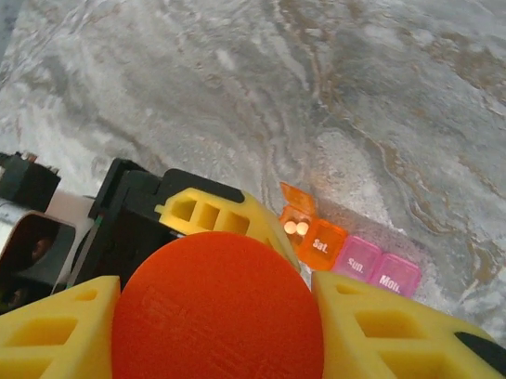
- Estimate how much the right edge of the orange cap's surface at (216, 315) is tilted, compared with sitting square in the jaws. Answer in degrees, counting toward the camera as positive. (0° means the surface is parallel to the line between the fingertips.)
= -1
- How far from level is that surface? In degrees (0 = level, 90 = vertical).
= 32°.
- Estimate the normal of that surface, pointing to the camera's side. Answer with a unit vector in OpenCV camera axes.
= x=0.11, y=-0.30, z=-0.95
